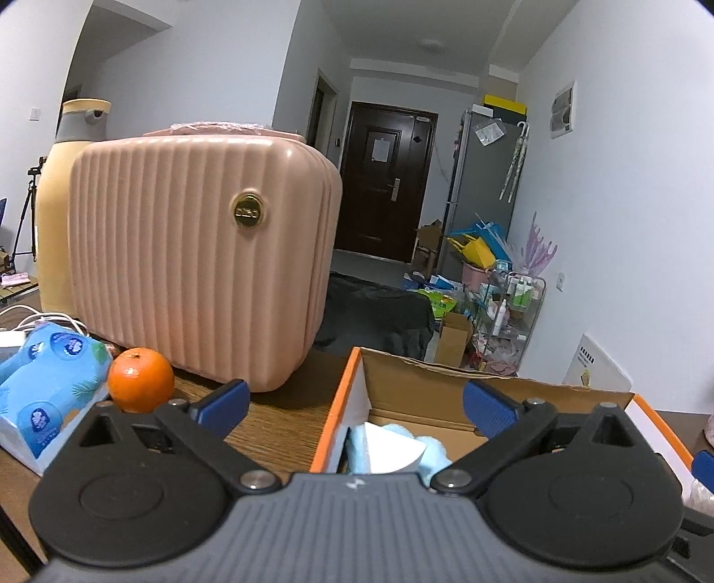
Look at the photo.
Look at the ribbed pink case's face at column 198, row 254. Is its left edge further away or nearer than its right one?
further away
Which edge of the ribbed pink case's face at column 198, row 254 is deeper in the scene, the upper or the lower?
the lower edge
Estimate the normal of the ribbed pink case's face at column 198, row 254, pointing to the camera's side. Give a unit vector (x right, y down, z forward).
[-0.13, 0.29, -0.95]
